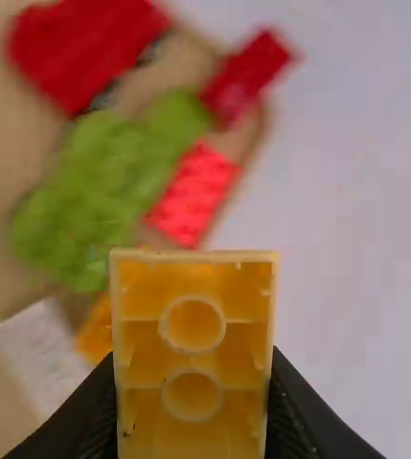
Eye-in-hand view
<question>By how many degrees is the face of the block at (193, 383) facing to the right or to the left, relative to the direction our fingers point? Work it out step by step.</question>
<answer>Normal (right, down, forward): [0.05, 0.02, -1.00]
Fingers: [-0.04, -0.43, 0.90]
Result: 1 degree to the right</answer>
